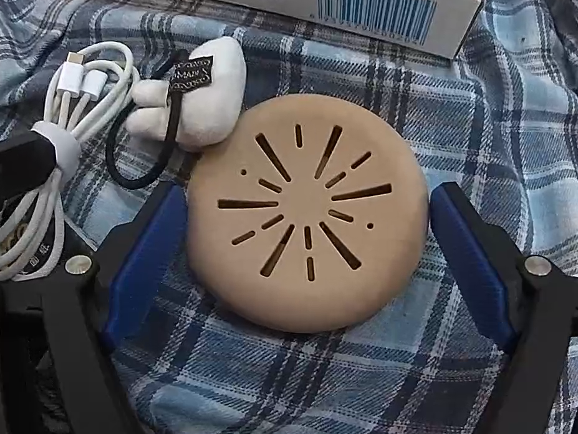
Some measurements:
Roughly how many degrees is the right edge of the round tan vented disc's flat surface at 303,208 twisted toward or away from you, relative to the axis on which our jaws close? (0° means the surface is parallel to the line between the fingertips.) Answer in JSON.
{"direction": "toward", "degrees": 2}

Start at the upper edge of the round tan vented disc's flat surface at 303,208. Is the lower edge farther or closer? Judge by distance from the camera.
Closer

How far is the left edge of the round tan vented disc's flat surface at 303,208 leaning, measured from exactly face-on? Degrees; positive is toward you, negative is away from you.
-3

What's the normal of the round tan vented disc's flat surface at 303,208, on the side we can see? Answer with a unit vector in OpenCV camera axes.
[-0.08, -0.25, -0.96]

